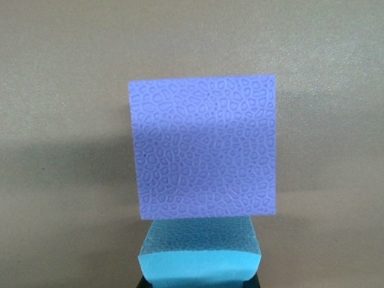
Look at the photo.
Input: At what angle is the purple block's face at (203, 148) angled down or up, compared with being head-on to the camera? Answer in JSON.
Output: {"direction": "down", "degrees": 6}
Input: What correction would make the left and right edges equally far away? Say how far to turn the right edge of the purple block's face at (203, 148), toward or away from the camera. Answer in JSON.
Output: {"turn": "away", "degrees": 4}
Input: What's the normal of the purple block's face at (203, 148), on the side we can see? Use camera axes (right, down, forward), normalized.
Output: x=-0.11, y=0.09, z=-0.99
